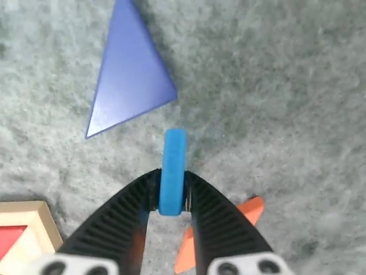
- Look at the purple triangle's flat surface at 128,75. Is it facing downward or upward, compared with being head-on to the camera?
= Down.
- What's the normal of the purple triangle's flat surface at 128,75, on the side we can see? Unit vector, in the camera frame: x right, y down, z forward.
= (-0.04, 0.42, -0.91)
